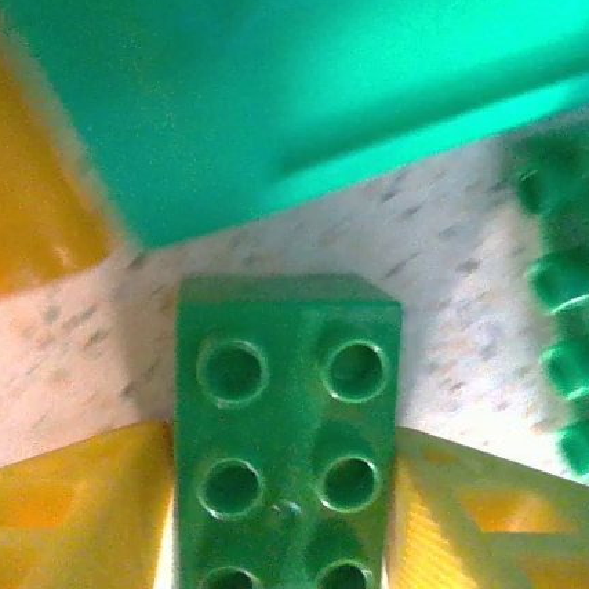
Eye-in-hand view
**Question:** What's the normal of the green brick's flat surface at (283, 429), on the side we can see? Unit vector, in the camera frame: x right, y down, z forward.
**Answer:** (0.10, 0.24, -0.97)

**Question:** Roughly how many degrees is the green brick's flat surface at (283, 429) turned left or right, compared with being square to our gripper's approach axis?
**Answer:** right by 3°

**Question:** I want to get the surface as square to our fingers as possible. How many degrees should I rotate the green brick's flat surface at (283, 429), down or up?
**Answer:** turn it down by 17°

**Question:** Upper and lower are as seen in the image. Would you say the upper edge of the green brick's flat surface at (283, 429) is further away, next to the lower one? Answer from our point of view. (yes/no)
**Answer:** no

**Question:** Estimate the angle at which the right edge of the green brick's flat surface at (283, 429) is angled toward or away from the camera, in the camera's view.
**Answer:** away by 5°

